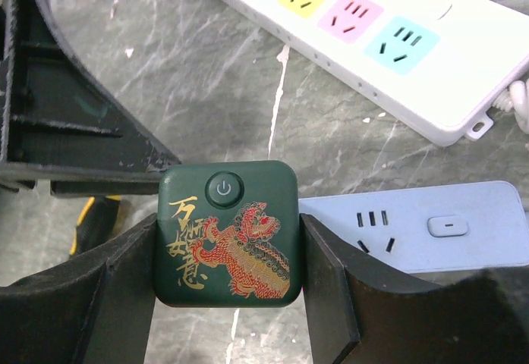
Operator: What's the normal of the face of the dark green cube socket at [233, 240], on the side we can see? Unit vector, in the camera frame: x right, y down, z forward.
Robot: x=-0.05, y=-0.26, z=-0.97
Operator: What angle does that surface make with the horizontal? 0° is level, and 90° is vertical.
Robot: 17°
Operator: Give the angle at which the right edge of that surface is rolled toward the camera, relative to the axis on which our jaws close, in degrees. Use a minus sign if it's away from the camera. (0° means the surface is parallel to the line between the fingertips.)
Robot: 6
